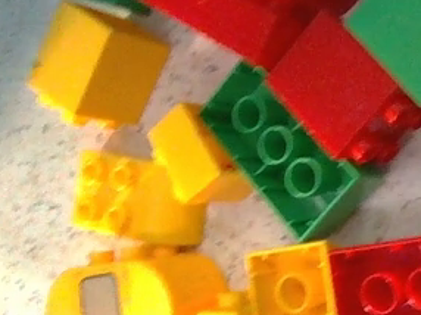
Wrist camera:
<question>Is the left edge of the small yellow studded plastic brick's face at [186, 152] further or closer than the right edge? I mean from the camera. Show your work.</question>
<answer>Normal (right, down, forward): x=-0.64, y=-0.05, z=-0.77
Result: Further</answer>
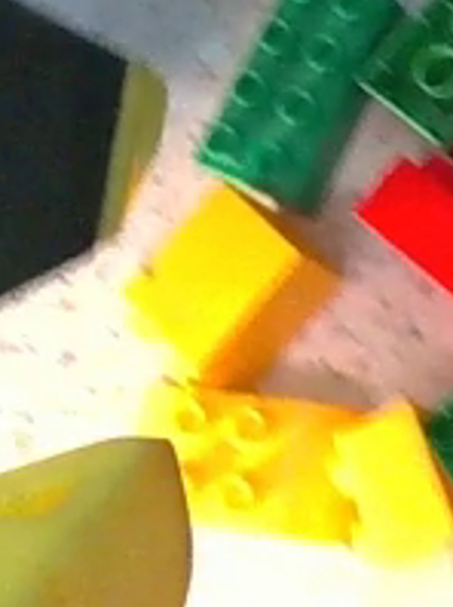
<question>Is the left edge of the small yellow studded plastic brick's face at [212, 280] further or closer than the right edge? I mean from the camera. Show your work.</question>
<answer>Normal (right, down, forward): x=-0.44, y=-0.19, z=-0.88
Result: Further</answer>
